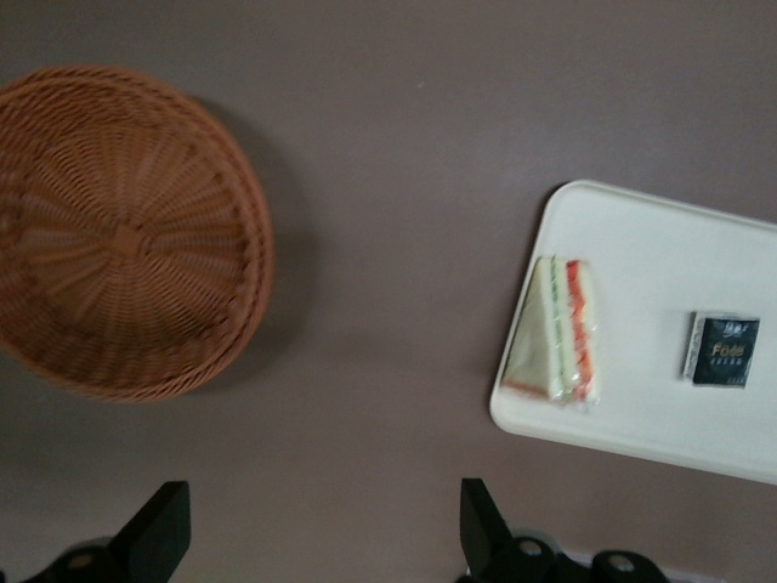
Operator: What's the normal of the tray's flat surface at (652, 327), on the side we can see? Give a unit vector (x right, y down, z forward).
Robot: x=0.00, y=0.17, z=-0.99
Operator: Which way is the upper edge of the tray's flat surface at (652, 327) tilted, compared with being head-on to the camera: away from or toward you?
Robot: toward
